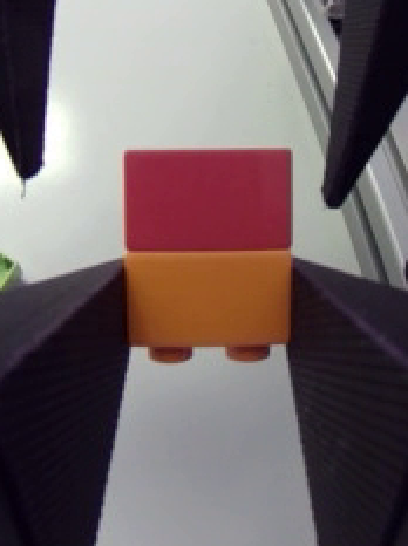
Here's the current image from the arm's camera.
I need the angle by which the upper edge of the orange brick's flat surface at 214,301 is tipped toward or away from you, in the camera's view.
toward me by 17 deg
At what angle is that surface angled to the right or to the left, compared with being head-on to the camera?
to the right by 1 deg
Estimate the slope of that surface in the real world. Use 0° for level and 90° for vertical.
32 deg
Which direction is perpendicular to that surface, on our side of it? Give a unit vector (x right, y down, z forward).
x=-0.01, y=0.25, z=-0.97
